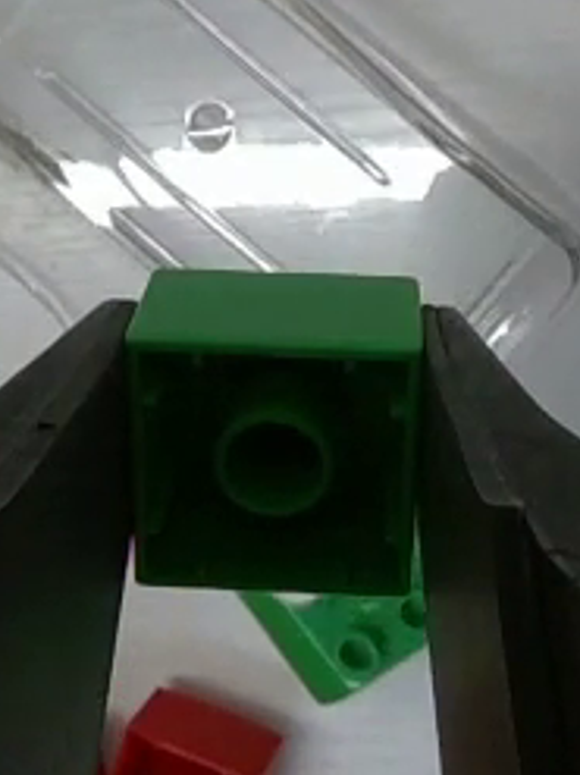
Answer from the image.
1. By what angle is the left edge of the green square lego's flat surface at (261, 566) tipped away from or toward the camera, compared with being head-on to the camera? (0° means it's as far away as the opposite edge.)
away by 5 degrees
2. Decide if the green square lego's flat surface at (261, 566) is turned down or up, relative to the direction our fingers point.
up
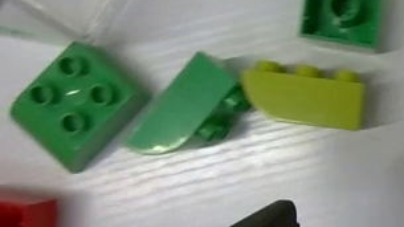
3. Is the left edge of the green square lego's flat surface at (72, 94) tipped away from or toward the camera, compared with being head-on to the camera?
away
